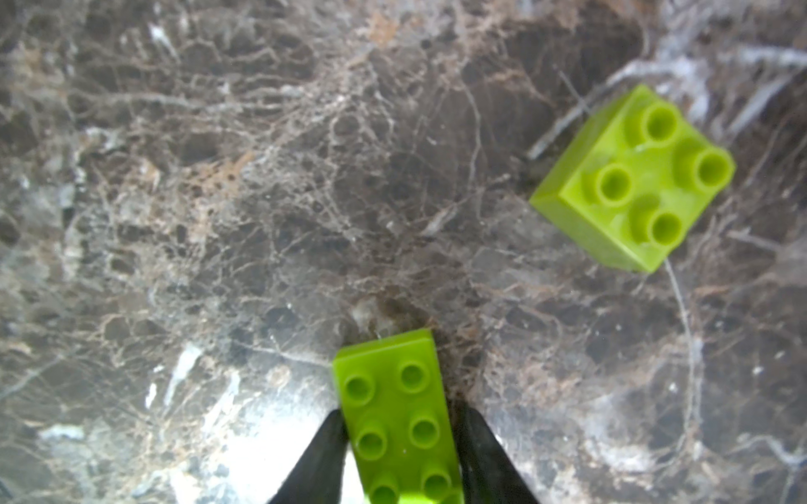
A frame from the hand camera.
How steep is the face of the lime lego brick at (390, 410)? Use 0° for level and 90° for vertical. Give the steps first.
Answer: Normal (right, down, forward): x=0.01, y=0.02, z=-1.00
Up: x=0.00, y=0.07, z=-1.00
Result: 3 degrees.
